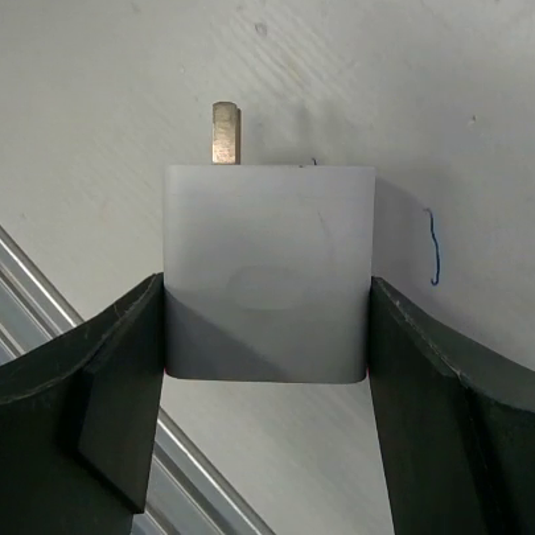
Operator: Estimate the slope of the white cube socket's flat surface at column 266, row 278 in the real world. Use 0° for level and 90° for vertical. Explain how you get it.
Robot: Normal (right, down, forward): [-0.05, 0.17, -0.98]
Up: [-0.42, 0.29, -0.86]
Result: 24°
